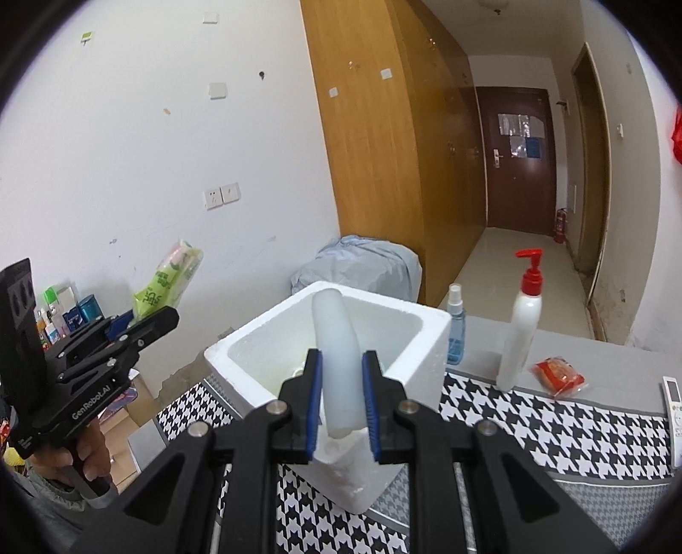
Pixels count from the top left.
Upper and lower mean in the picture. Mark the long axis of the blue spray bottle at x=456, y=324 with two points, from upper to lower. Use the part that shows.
x=455, y=283 and x=456, y=365
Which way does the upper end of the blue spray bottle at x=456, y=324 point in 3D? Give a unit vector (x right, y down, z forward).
x=-0.23, y=-0.92, z=-0.32
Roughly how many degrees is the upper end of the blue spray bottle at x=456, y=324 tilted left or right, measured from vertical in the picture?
1° left
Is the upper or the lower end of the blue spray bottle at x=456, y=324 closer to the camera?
the upper end
